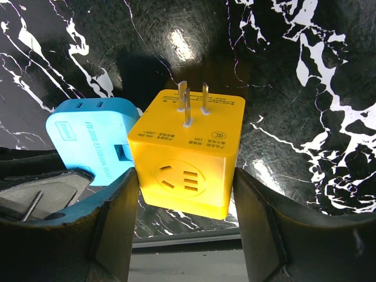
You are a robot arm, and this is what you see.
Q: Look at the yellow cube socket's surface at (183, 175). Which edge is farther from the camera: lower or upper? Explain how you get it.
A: Normal (right, down, forward): (-0.25, 0.60, -0.76)
Result: the lower edge
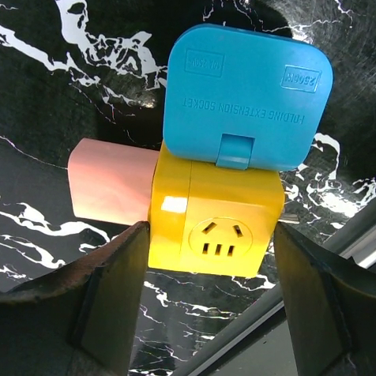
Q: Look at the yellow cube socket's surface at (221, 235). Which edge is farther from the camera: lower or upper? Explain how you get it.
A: Normal (right, down, forward): (-0.04, 0.55, -0.83)
Result: the lower edge
